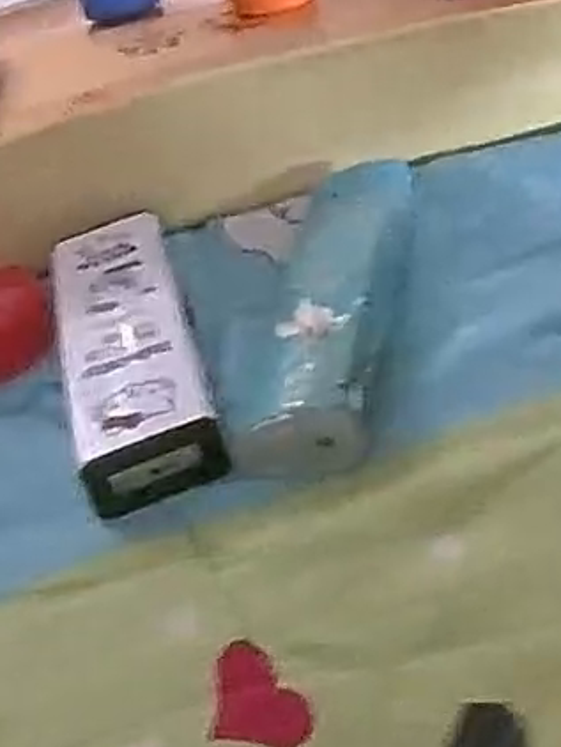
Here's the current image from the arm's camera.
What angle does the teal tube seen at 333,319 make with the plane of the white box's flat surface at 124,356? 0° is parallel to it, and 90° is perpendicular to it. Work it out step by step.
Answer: Ends: upper 375,154; lower 296,487
Axis, lower to upper (right, down, forward): x=0.17, y=-0.64, z=0.75
Other normal: x=-0.23, y=-0.77, z=-0.59
Result: 1°
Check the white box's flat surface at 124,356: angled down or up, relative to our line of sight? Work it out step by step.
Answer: Normal (right, down, forward): x=-0.23, y=-0.77, z=-0.59
Result: Up
